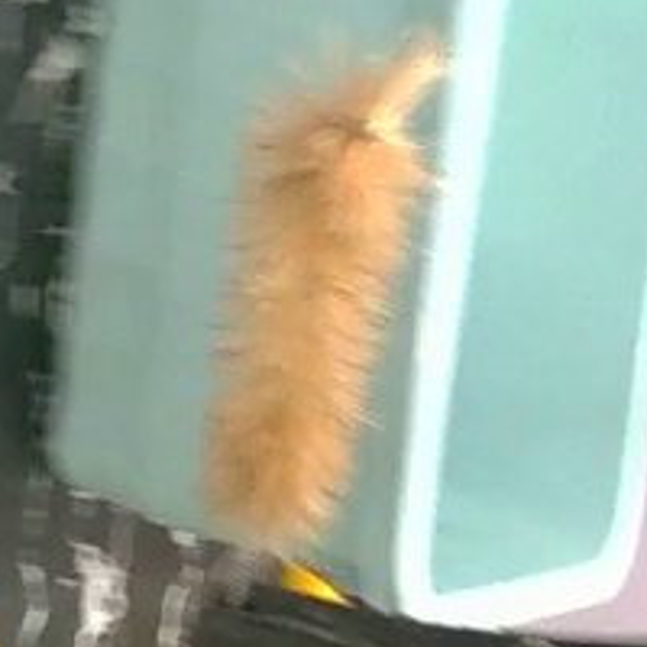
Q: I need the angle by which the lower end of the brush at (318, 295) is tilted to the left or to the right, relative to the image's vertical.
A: 13 degrees left
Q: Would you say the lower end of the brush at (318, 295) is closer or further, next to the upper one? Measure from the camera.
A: further
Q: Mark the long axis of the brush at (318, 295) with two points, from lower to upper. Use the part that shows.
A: (259, 549) and (381, 28)
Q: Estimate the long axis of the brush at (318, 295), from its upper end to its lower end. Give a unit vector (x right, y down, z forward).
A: [-0.19, 0.80, 0.56]
